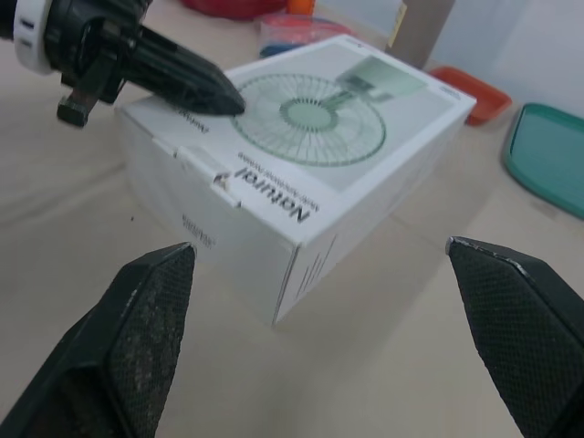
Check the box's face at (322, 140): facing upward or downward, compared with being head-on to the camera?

Up

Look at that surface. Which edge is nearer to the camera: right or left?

The left edge

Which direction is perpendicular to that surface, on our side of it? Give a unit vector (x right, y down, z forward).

(0.16, -0.66, -0.73)

